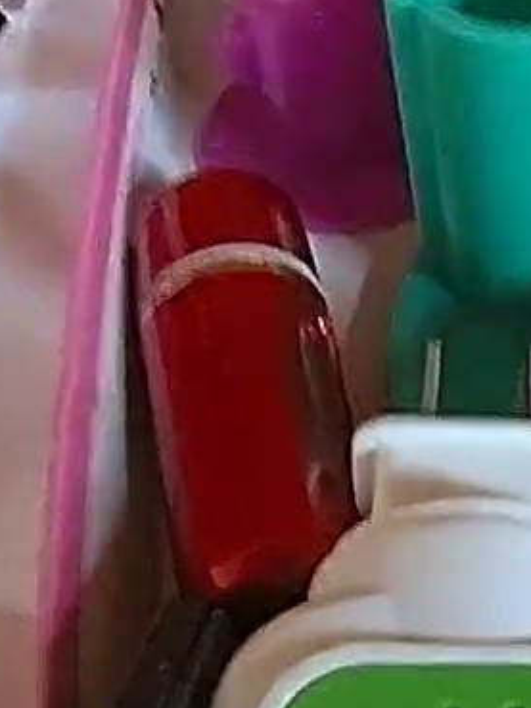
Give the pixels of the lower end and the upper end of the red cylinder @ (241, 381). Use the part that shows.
(281, 591) and (207, 169)
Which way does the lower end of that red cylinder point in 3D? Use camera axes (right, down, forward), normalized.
(0.15, 0.78, -0.61)
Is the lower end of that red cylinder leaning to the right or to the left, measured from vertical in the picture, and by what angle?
Right by 10 degrees.
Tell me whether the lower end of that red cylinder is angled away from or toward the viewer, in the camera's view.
Toward.
